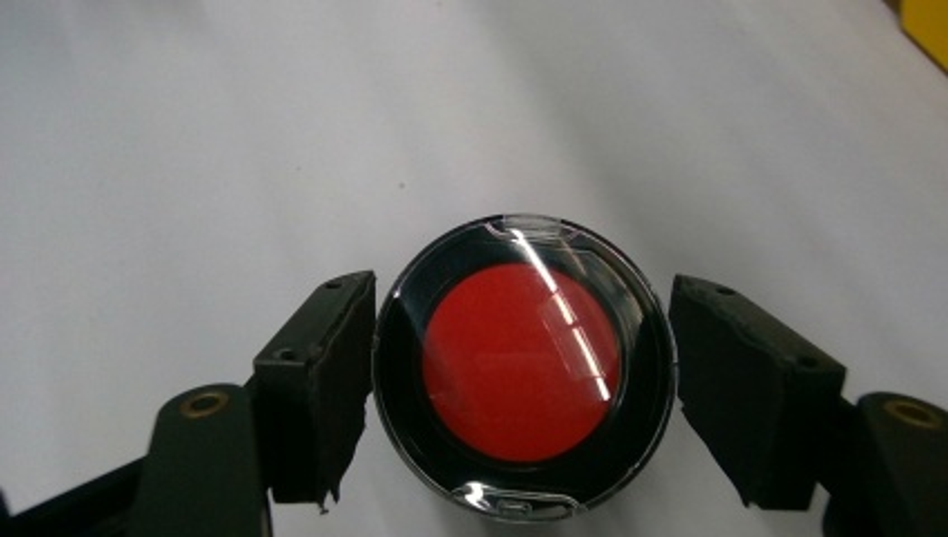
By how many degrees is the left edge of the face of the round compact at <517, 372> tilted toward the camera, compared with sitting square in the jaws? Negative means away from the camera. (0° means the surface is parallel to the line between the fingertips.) -2
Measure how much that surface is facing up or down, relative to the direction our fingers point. 33° up.
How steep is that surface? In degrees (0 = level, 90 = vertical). 3°.
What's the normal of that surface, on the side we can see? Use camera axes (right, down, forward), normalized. x=-0.02, y=-0.27, z=-0.96
